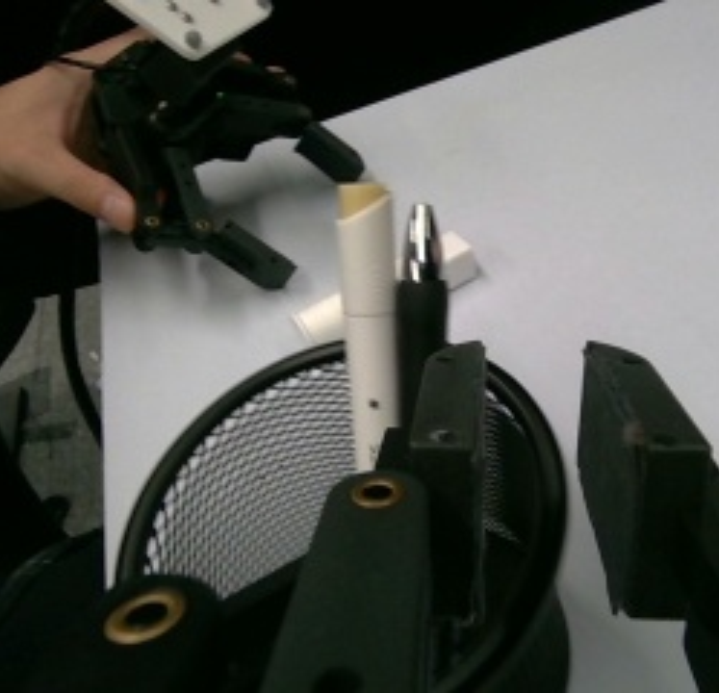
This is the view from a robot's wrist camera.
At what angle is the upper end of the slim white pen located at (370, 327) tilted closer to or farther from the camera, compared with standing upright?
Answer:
31 degrees farther.
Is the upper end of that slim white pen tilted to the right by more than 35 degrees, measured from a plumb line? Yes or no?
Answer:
No.
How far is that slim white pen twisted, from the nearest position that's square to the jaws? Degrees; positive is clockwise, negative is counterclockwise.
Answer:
-1
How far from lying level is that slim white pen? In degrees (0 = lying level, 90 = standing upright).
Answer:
55 degrees.
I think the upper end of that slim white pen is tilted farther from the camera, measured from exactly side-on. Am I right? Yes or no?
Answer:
No.
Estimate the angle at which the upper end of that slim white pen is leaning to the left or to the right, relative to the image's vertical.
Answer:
3 degrees left.
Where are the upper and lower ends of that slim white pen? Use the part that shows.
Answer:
(363, 183) and (377, 468)
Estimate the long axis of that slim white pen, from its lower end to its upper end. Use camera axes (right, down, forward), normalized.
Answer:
[-0.05, -0.97, -0.23]
